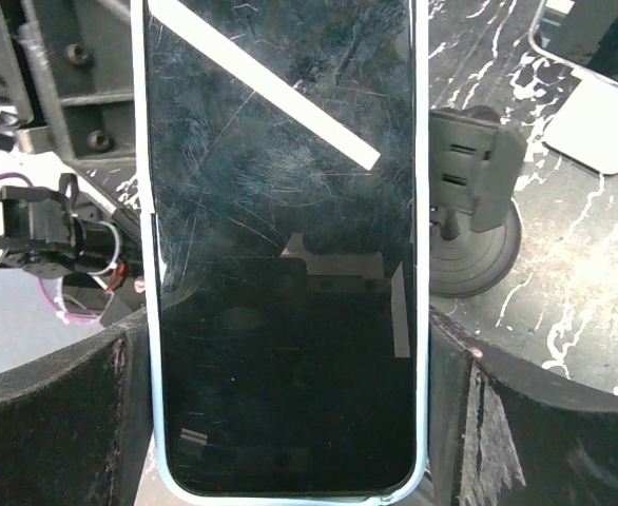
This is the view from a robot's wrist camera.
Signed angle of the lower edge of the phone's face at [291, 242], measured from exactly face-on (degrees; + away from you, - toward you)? 4
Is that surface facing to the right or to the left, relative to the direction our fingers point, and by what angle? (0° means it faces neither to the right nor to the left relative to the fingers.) 2° left.
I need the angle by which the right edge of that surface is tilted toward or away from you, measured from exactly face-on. 3° toward.
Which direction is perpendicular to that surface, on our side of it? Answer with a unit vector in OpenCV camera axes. [-0.02, 0.09, -1.00]
